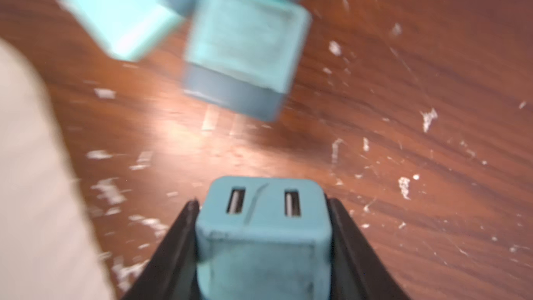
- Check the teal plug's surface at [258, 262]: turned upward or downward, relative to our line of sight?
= downward
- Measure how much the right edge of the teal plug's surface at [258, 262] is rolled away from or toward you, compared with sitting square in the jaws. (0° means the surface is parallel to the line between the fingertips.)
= 5° toward me
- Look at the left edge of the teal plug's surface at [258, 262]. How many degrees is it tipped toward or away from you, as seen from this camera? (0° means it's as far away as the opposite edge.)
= 5° away from me
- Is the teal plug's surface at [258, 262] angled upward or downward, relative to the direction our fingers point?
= upward
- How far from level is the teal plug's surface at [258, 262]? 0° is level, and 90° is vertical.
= 4°
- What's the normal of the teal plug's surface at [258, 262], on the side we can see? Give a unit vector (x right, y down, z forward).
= x=-0.03, y=0.47, z=-0.88
